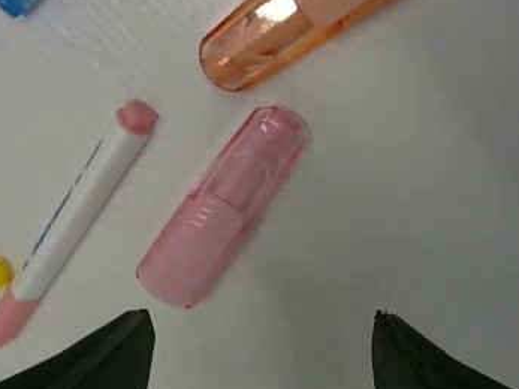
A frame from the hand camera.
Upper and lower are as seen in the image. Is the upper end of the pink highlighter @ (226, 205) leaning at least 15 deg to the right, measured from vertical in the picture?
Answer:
yep
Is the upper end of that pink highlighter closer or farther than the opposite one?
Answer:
closer
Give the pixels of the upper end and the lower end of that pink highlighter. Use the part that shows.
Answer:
(291, 109) and (161, 301)
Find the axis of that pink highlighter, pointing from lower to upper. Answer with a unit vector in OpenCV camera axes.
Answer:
x=0.55, y=-0.78, z=-0.31
